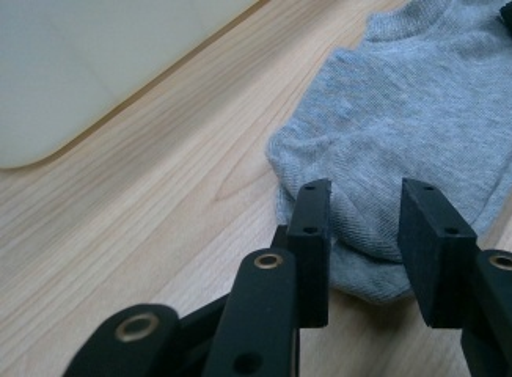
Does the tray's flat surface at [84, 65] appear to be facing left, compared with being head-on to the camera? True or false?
False
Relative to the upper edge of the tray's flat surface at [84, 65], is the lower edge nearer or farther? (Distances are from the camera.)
Farther
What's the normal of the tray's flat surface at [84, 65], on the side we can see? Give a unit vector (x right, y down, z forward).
x=0.71, y=0.49, z=-0.51
